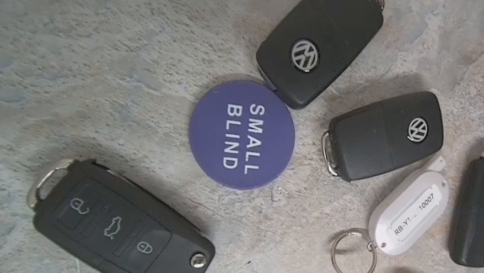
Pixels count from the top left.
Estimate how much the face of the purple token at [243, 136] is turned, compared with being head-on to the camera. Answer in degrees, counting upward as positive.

-4

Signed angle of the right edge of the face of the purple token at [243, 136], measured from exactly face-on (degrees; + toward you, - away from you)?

-6

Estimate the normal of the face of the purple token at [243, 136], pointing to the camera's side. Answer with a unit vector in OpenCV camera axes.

x=0.10, y=0.08, z=-0.99

